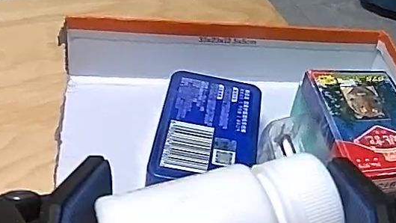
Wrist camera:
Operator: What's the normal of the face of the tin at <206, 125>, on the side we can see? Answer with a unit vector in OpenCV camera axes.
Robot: [0.15, -0.74, -0.65]
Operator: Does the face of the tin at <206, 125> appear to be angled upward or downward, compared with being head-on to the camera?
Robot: upward
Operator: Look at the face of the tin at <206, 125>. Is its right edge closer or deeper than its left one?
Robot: deeper
